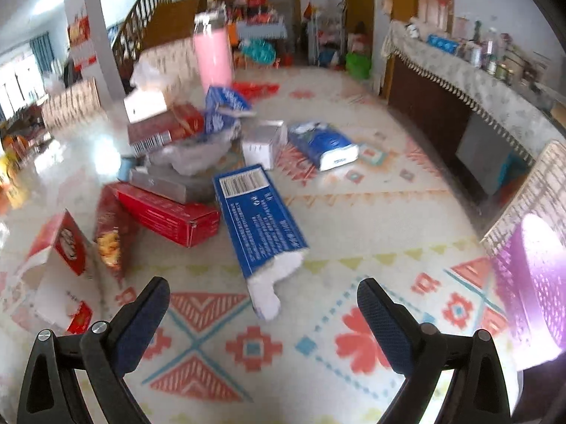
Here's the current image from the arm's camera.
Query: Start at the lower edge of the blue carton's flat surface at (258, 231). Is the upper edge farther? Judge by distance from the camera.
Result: Yes.
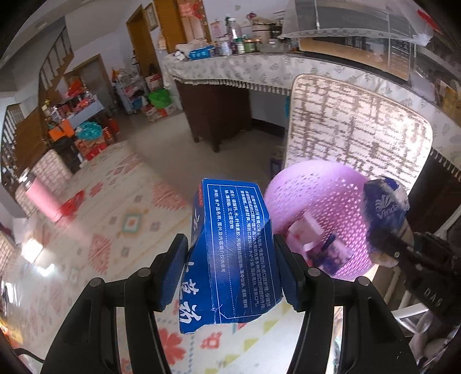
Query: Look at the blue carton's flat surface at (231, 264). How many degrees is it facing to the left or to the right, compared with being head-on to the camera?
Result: 10 degrees right.
